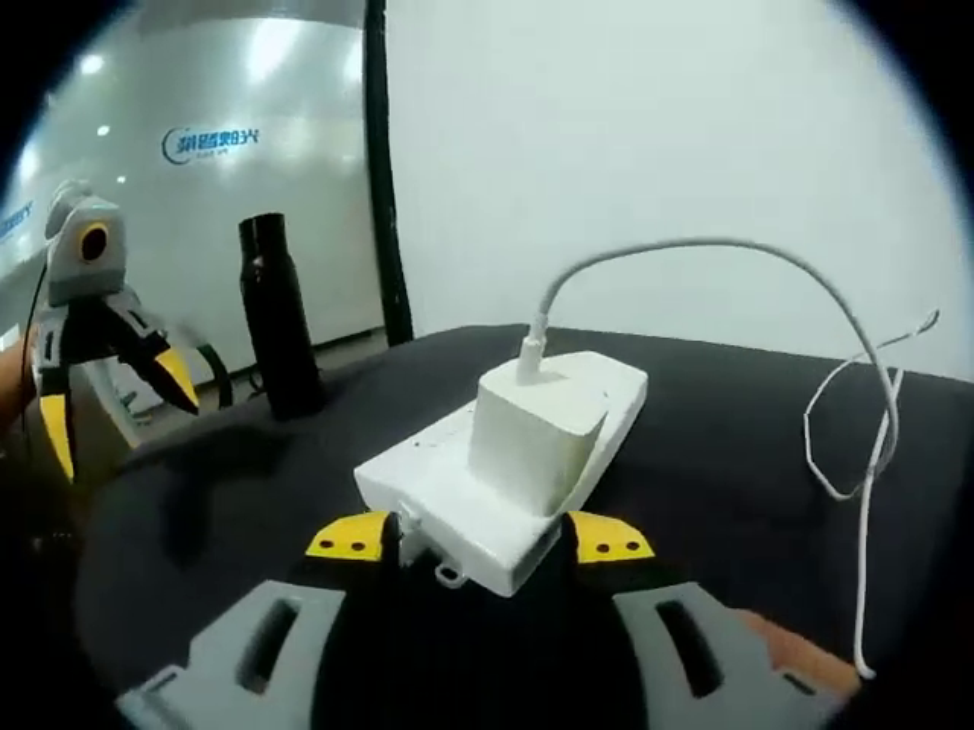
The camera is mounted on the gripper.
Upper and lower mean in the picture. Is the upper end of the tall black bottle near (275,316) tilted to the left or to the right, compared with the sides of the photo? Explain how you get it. Ends: upper (261,214); lower (302,416)
Result: to the left
